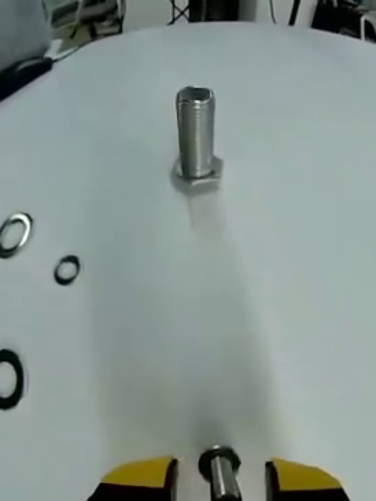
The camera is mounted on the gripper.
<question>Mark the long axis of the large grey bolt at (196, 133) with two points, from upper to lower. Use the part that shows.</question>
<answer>(194, 86) and (198, 180)</answer>
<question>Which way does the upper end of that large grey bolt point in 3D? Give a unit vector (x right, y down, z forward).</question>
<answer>(-0.07, -0.48, -0.87)</answer>
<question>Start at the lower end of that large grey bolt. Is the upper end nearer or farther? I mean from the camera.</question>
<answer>nearer</answer>
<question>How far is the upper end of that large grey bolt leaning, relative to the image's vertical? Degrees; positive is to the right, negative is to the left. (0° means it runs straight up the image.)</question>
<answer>-2</answer>
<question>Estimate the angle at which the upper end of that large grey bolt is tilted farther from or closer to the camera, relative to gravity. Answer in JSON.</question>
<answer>{"direction": "farther", "degrees": 1}</answer>
